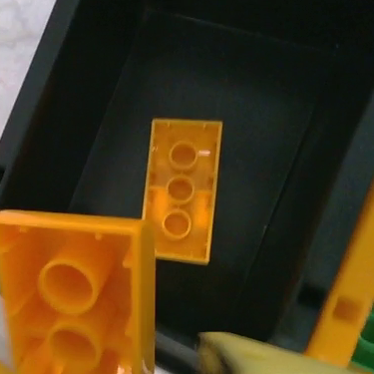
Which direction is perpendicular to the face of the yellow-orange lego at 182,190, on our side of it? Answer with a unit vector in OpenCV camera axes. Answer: [-0.02, -0.15, -0.99]
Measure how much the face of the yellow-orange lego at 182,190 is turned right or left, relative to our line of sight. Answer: 2 deg left.
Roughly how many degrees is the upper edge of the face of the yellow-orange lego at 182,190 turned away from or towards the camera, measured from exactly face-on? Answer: 8 deg away.
